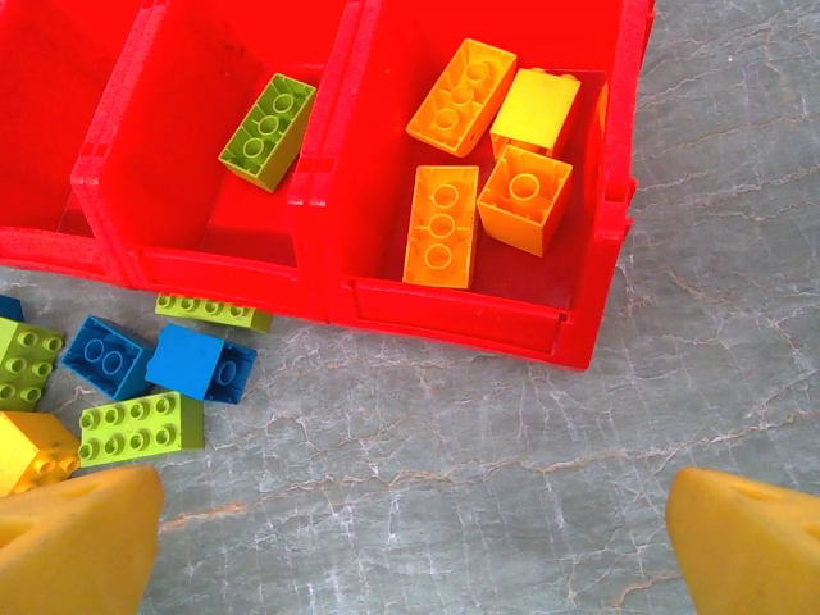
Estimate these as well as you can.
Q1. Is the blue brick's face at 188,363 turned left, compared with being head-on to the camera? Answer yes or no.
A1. yes

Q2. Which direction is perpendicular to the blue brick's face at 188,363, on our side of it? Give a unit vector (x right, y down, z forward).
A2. [-0.25, -0.23, -0.94]

